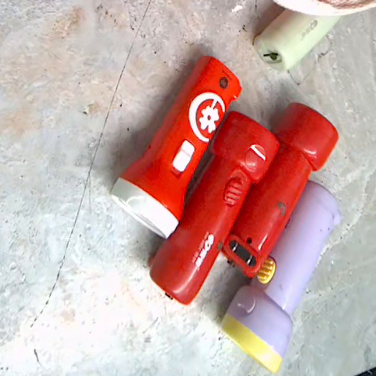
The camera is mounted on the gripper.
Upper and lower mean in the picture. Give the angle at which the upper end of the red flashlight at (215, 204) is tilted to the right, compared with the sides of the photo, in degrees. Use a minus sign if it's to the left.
27
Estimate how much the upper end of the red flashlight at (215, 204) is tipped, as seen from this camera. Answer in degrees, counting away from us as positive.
1
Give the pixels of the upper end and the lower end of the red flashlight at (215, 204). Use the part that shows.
(256, 121) and (169, 296)
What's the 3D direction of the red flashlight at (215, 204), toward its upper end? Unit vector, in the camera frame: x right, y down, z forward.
(0.52, -0.86, 0.01)
